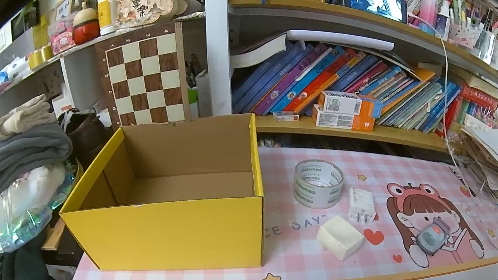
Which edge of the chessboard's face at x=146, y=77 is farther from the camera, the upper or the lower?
the lower edge
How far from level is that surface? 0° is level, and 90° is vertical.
90°
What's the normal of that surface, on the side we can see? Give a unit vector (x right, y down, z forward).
[0.01, 0.45, -0.89]
